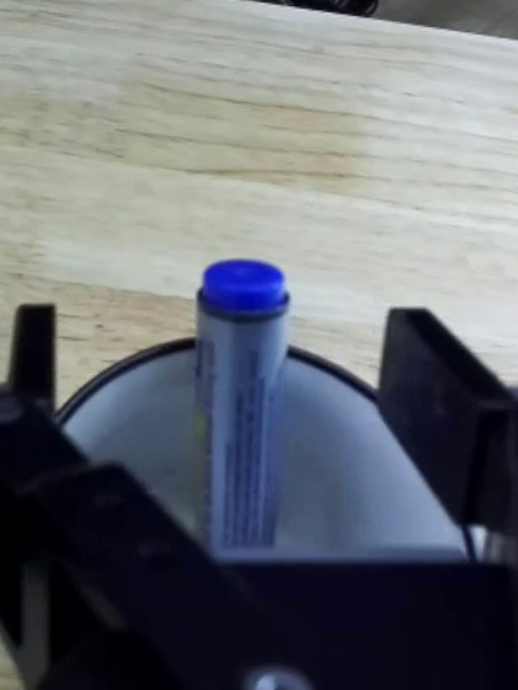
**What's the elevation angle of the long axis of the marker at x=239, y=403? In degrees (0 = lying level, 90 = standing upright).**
43°

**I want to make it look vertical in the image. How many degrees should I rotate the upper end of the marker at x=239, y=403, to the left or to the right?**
0°

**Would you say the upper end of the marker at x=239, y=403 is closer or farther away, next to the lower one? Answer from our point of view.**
Closer

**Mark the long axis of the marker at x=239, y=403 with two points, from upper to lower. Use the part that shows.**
x=240, y=259 and x=238, y=554

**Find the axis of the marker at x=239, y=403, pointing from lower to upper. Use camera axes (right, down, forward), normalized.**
(0.02, -0.93, -0.36)

